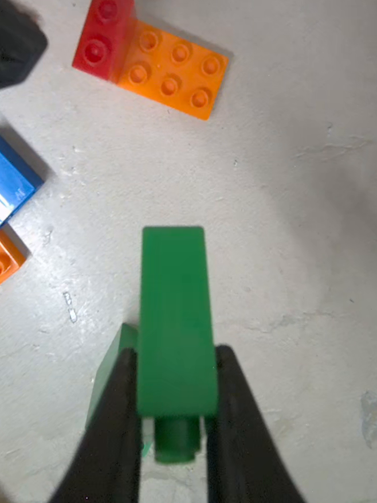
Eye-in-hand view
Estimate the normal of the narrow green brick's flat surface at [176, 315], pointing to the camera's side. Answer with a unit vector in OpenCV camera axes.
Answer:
[0.06, -0.47, -0.88]
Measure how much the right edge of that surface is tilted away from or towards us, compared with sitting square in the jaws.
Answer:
Away from us by 1 degree
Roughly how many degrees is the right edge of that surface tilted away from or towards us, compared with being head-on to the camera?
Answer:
Away from us by 2 degrees
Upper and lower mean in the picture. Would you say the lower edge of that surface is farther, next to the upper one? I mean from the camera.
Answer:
No
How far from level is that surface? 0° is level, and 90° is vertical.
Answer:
48 degrees
